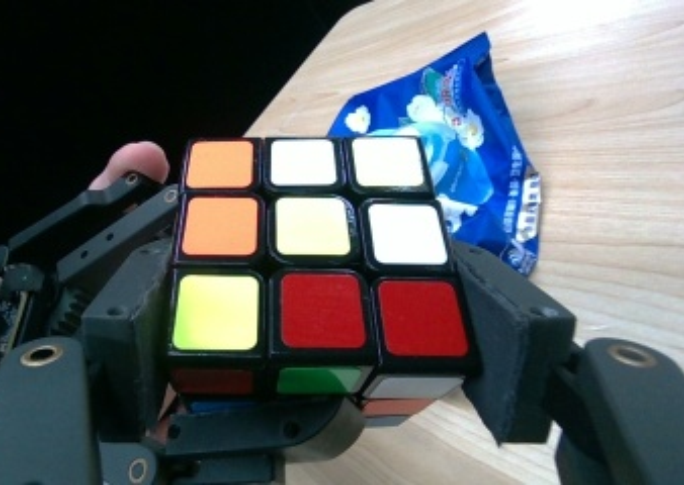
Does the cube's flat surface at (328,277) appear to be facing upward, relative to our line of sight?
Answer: yes
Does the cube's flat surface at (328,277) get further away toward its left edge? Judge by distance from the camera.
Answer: no
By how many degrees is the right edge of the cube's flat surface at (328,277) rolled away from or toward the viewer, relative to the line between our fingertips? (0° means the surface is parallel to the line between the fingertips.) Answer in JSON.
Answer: {"direction": "away", "degrees": 1}
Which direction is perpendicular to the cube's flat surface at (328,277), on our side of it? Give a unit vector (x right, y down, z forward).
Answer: (0.15, -0.57, -0.81)
